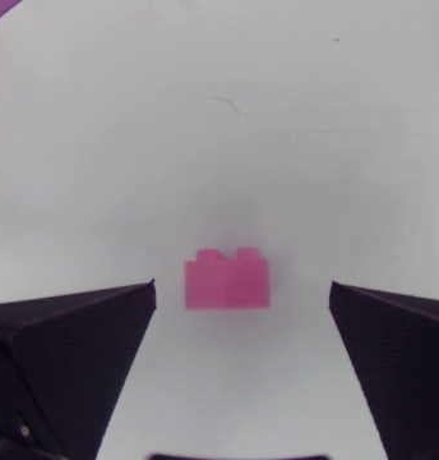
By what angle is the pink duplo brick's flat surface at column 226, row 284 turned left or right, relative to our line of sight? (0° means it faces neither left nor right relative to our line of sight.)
Left by 6 degrees.
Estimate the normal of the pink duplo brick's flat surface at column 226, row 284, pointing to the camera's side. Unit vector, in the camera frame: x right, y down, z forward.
x=-0.13, y=-0.16, z=-0.98
